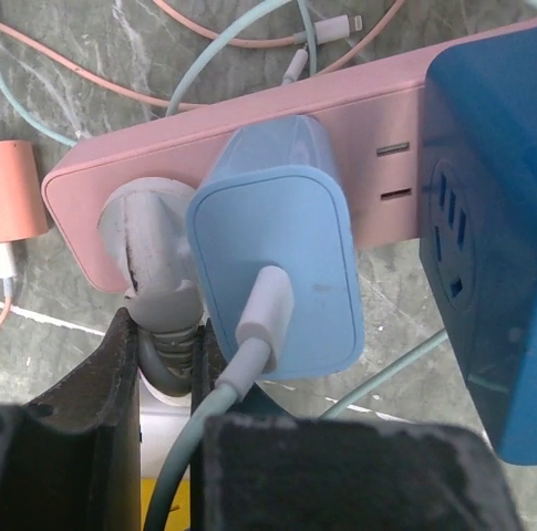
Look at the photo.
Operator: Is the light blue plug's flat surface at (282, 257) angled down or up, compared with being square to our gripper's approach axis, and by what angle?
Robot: up by 25°
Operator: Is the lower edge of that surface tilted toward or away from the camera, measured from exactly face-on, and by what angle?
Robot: away by 24°
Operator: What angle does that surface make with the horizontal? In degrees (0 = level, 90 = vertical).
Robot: 17°
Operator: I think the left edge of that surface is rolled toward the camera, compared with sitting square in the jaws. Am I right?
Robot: no
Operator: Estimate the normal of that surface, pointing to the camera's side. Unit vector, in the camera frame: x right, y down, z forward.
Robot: (-0.02, 0.42, -0.91)
